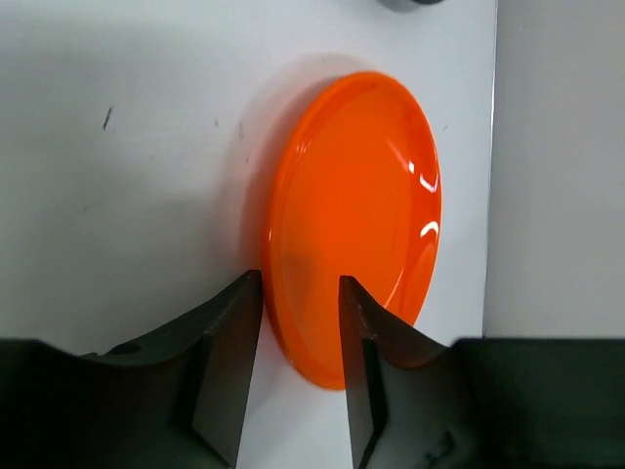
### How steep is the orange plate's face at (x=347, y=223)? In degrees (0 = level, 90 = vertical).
0 deg

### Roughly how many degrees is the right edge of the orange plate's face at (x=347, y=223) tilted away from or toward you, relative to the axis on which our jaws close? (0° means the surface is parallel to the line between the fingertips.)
Away from me by 50 deg

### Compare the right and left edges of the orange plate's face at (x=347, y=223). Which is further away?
The right edge

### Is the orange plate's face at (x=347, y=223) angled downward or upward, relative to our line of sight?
Downward

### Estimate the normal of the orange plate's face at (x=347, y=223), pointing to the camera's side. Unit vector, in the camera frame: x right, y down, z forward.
x=0.76, y=0.12, z=-0.64

